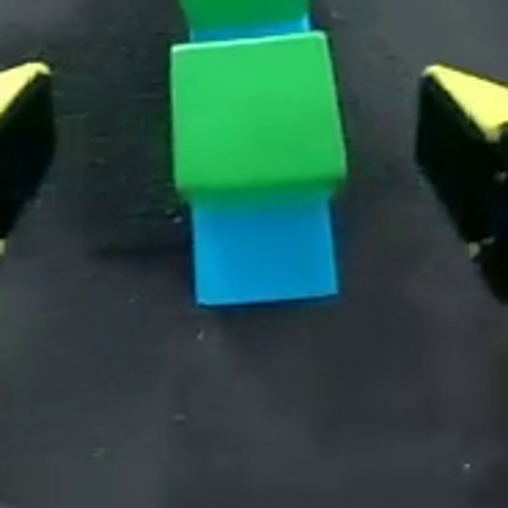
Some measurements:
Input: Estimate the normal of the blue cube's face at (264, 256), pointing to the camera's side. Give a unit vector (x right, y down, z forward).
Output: x=-0.01, y=0.08, z=-1.00
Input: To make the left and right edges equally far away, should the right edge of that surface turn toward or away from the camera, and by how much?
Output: Turn it 1° toward the camera
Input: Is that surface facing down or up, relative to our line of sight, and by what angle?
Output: 5° down
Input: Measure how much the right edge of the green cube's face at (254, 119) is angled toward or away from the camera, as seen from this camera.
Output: 3° toward
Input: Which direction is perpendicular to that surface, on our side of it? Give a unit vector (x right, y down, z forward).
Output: x=-0.04, y=0.02, z=-1.00
